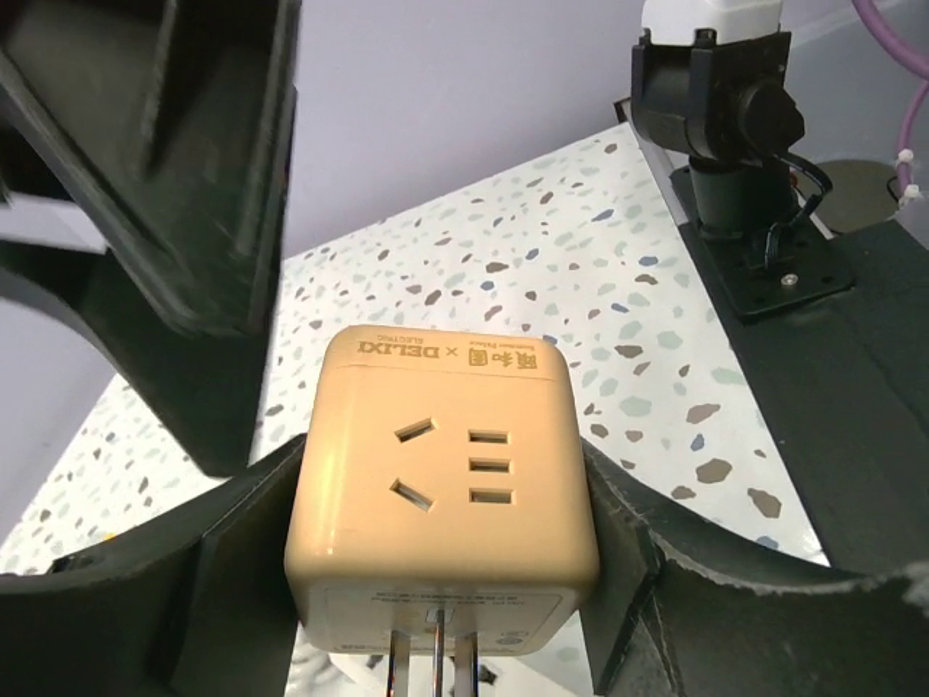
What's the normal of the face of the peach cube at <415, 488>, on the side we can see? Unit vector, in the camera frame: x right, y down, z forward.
[0.11, -0.64, -0.76]

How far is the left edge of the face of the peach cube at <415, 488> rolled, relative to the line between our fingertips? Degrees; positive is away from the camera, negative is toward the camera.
-6

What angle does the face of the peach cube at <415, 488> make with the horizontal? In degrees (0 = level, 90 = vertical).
32°.

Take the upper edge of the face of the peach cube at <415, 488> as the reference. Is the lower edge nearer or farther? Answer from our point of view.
Nearer.

